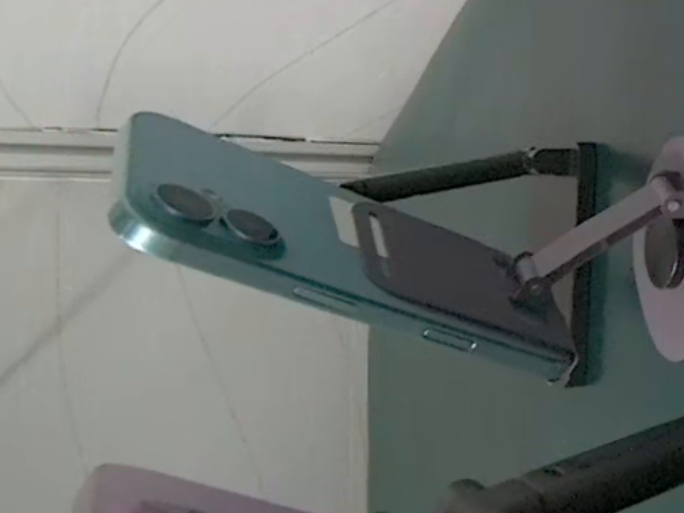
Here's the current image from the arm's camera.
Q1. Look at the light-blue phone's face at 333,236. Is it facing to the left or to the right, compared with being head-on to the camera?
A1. right

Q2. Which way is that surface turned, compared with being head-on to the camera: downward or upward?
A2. up

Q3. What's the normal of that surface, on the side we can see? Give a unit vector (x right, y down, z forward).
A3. [0.48, -0.77, -0.42]

